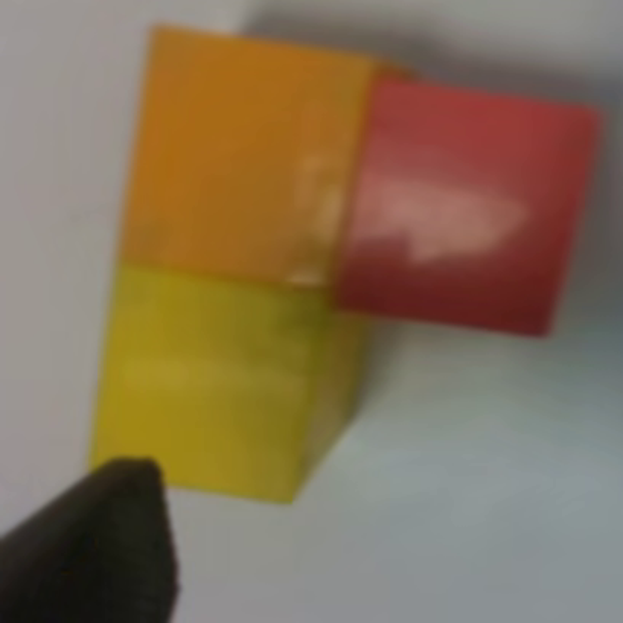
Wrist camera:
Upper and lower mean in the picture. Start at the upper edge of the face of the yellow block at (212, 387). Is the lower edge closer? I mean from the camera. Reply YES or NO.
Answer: NO
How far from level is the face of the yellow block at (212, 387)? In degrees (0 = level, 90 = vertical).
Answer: 3°
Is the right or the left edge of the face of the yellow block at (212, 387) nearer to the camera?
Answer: The right edge
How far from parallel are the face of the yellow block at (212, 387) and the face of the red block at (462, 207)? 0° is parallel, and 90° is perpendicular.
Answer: 3°
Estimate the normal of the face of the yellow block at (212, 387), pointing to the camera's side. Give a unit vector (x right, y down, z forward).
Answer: [-0.26, 0.14, -0.96]
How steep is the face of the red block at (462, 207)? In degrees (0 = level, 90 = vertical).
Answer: 3°
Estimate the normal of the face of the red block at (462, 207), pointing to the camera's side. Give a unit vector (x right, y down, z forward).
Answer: [-0.22, 0.17, -0.96]
